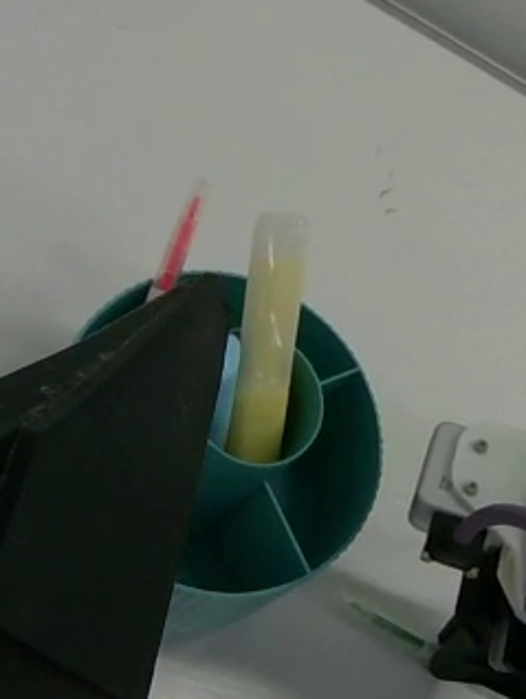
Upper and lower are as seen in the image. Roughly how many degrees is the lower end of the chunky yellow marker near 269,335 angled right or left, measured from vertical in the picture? Left by 7 degrees.
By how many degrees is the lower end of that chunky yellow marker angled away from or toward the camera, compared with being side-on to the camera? Away by 16 degrees.
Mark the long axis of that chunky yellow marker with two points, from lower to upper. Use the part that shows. 254,462 and 283,214
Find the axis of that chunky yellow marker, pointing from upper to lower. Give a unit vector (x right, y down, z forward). x=-0.09, y=0.96, z=0.28
